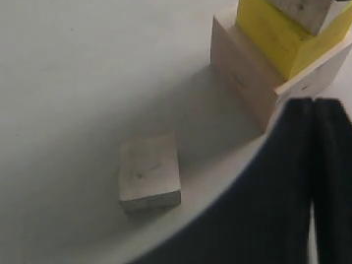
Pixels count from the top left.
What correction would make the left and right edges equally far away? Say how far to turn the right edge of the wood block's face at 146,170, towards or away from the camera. Turn it 6° away from the camera
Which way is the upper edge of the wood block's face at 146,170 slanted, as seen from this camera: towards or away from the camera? Away from the camera
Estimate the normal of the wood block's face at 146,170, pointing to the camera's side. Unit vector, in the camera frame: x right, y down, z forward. x=-0.06, y=-0.33, z=-0.94
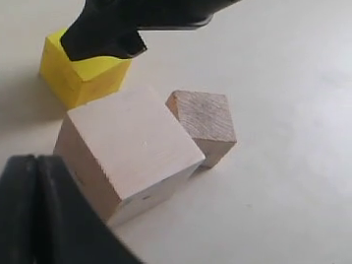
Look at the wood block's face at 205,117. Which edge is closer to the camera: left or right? The left edge
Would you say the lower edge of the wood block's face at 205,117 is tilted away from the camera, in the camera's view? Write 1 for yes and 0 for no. 0
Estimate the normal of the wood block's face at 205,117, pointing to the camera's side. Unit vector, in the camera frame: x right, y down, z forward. x=0.31, y=-0.50, z=-0.81
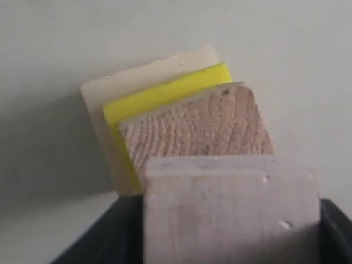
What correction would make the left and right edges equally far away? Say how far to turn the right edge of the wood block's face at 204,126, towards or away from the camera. Turn it 8° towards the camera
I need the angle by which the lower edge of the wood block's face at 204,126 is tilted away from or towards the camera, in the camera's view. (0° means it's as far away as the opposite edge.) 1° towards the camera
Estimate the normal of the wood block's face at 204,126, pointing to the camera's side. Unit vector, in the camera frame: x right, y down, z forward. x=0.07, y=-0.01, z=-1.00
